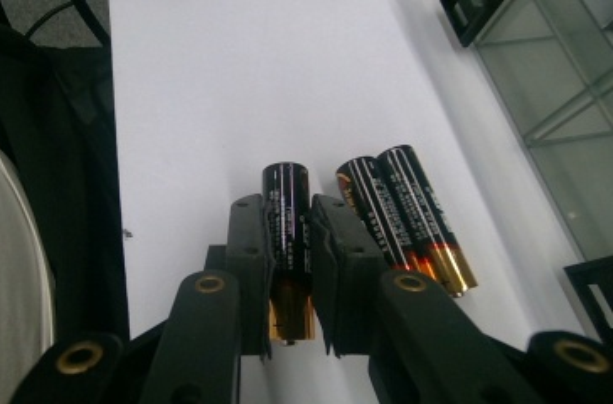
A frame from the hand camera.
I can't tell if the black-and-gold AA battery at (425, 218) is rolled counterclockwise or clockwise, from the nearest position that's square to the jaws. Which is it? CCW.
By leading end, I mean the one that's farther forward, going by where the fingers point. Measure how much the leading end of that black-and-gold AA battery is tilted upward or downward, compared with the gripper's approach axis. Up by 48°.
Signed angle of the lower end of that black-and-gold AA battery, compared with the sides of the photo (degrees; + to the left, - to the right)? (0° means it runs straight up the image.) -25
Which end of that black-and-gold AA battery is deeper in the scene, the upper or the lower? Upper.
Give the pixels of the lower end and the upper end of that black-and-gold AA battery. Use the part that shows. (461, 295) and (391, 148)
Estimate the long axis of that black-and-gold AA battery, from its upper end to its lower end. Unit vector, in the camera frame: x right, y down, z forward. (0.30, 0.89, -0.35)
